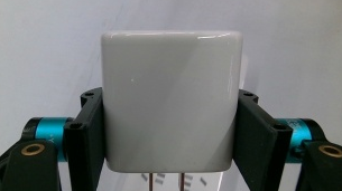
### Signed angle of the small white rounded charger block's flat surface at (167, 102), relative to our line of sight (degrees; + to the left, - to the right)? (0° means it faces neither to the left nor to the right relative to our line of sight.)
-4

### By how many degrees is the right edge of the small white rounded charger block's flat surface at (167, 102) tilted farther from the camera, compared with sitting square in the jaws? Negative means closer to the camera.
-2

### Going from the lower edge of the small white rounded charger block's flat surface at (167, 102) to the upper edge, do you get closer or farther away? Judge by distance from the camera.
Closer.

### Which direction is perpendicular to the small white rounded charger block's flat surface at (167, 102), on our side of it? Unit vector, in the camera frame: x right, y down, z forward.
(0.07, 0.20, -0.98)

